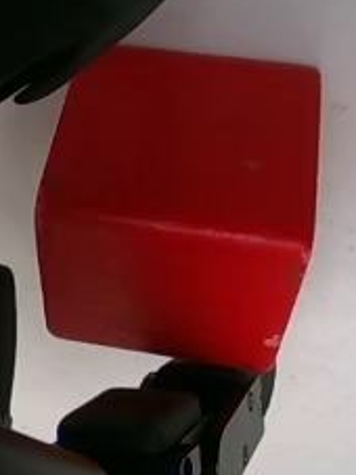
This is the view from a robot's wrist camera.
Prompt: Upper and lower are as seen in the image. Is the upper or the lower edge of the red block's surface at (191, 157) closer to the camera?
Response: Lower.

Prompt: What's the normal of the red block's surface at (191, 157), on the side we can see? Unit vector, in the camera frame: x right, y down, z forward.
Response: [0.13, -0.64, -0.76]

